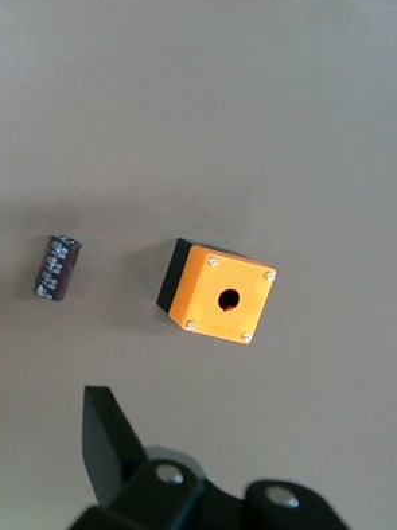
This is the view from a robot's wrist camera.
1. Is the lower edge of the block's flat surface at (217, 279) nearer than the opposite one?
no
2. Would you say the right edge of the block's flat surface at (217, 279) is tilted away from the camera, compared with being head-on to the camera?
yes
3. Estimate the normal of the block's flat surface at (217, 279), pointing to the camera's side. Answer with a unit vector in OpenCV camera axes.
[0.42, 0.24, -0.87]
